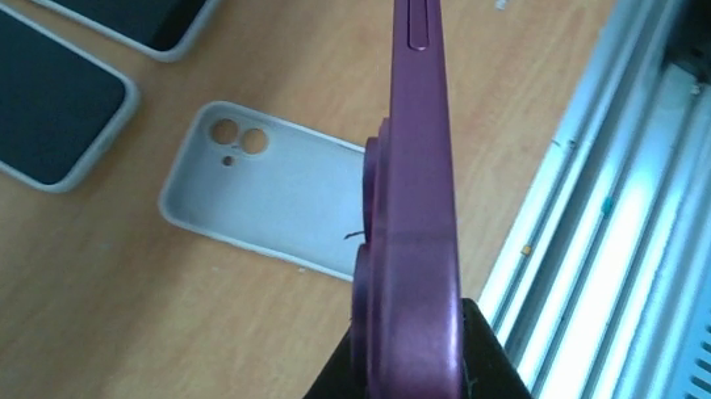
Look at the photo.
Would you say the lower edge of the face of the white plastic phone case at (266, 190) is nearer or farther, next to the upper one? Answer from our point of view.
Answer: Nearer.
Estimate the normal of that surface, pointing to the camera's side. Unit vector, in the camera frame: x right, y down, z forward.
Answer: [0.04, -0.14, -0.99]
